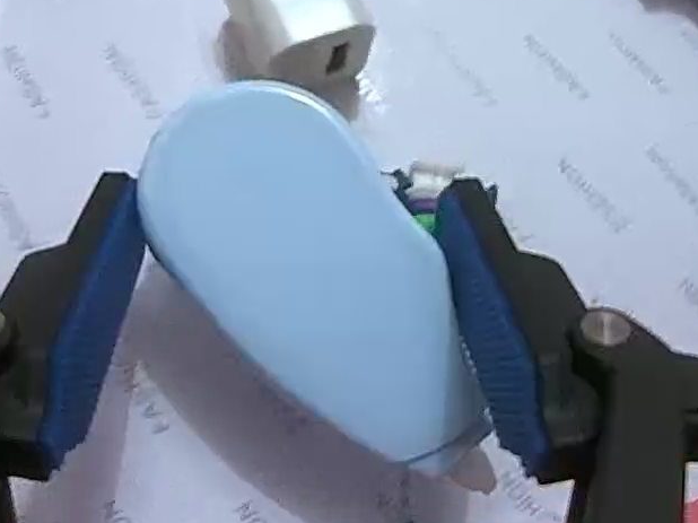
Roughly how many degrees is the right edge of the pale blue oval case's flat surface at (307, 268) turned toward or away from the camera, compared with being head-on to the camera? 0°
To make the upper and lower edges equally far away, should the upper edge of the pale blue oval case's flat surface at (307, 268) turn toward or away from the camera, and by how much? turn it toward the camera by 4°
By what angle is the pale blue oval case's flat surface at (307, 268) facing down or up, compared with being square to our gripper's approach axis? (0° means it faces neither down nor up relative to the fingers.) up by 40°
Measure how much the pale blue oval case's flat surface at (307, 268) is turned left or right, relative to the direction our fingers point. left by 3°
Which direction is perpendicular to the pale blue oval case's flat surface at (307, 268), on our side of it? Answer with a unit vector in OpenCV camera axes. x=0.06, y=-0.08, z=-1.00
